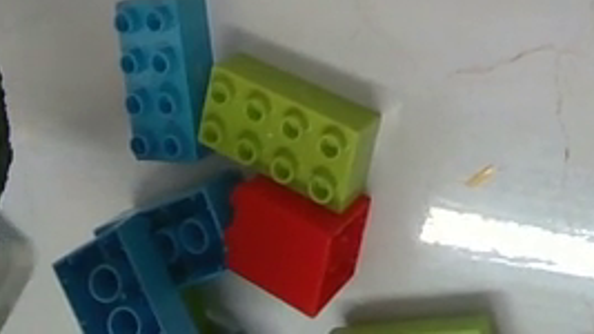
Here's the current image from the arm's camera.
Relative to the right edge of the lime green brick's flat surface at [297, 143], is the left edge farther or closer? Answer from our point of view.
Farther
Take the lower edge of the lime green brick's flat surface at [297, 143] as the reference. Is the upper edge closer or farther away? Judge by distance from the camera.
Closer
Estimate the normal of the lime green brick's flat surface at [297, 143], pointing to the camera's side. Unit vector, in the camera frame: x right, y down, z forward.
x=-0.49, y=0.30, z=-0.82
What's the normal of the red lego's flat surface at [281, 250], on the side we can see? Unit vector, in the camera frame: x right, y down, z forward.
x=-0.49, y=0.32, z=-0.81
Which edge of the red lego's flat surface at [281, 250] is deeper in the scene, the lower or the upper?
Lower
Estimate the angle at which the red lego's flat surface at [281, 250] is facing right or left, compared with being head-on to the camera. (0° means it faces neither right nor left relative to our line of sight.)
33° left
